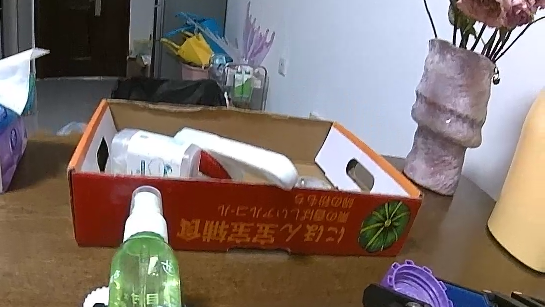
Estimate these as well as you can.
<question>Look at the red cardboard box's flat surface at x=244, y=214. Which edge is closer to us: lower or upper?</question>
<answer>upper</answer>
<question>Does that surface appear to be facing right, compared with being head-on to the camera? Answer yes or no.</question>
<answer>yes</answer>
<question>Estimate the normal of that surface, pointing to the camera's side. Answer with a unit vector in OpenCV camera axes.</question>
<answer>[0.27, 0.42, -0.87]</answer>
